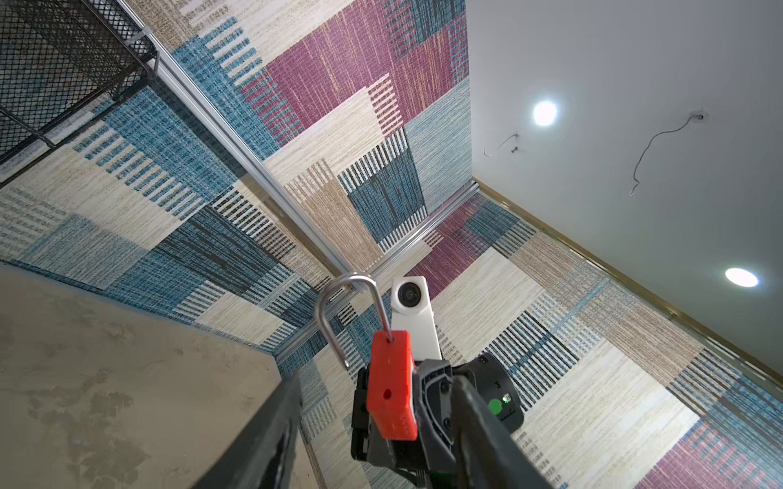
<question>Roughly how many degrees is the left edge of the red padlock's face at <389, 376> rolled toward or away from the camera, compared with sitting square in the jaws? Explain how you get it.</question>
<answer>Normal (right, down, forward): [-0.06, -0.73, -0.69]
Line between the fingertips: [1.00, 0.00, 0.07]
Result: away by 6°</answer>
